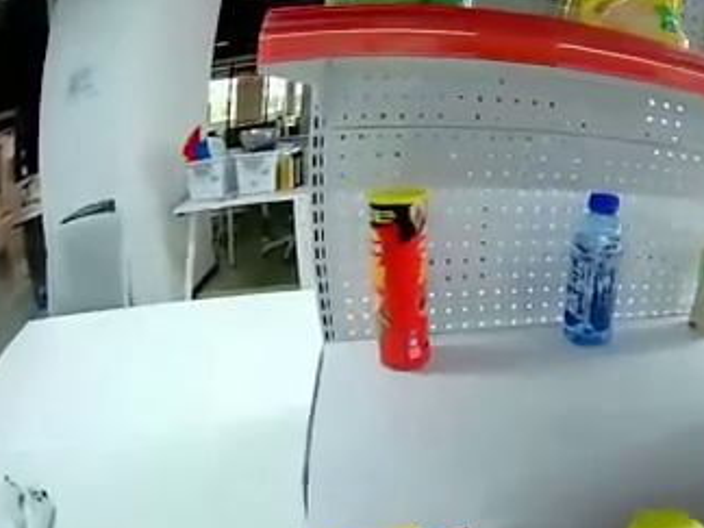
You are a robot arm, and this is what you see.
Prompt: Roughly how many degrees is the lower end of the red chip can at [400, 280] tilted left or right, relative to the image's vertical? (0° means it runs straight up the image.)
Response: 3° right

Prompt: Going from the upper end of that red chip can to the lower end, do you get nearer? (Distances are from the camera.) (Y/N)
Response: N

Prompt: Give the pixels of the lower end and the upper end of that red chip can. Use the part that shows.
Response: [408, 369] and [398, 190]

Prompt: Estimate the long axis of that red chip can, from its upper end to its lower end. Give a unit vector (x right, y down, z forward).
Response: x=0.10, y=0.95, z=0.31

